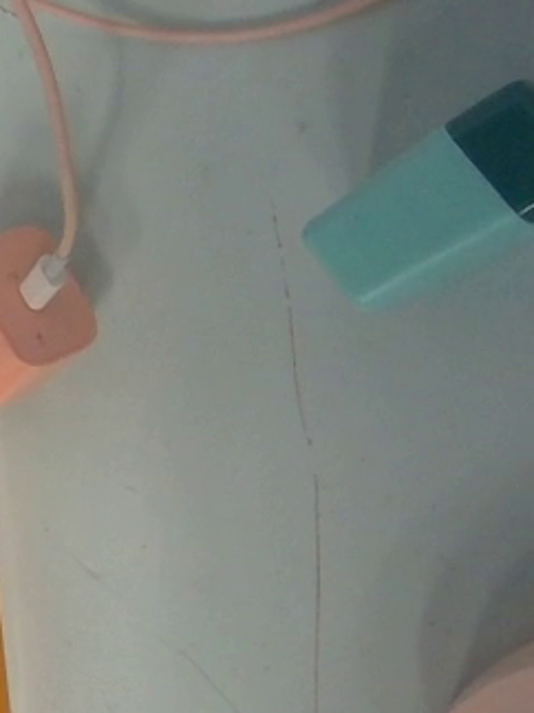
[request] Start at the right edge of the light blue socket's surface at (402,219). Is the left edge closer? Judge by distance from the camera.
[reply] No.
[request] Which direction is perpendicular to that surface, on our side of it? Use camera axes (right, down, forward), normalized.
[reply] [-0.41, 0.20, -0.89]
